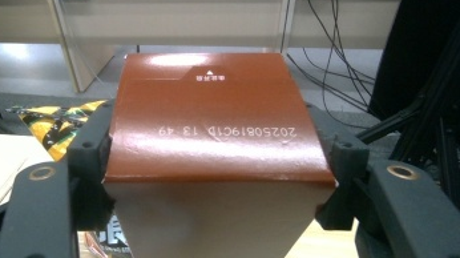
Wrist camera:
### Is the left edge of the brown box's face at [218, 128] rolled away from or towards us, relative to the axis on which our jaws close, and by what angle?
1 degree away from us

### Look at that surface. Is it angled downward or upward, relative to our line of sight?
upward

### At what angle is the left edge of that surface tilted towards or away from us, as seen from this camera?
7 degrees towards us

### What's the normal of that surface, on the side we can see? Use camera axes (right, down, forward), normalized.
[0.12, -0.65, -0.75]

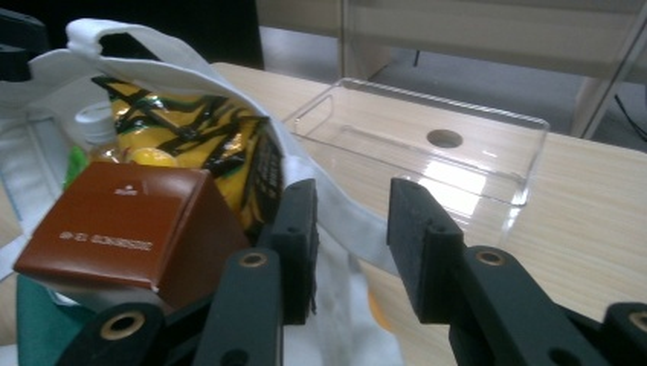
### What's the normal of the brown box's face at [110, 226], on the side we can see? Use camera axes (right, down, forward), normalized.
[-0.07, -0.61, -0.79]

